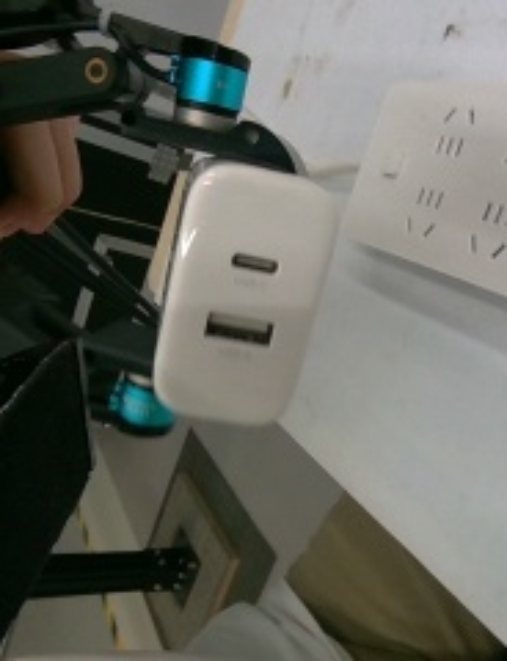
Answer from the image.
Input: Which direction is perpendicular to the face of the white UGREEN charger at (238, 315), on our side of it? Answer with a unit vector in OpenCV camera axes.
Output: x=0.00, y=0.32, z=-0.95
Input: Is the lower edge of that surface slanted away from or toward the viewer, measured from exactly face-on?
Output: Away.
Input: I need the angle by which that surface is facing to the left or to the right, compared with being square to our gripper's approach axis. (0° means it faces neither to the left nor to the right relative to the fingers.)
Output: Right by 1°.
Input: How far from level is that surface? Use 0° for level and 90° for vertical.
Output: 64°.
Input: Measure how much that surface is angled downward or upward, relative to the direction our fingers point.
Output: Down by 1°.
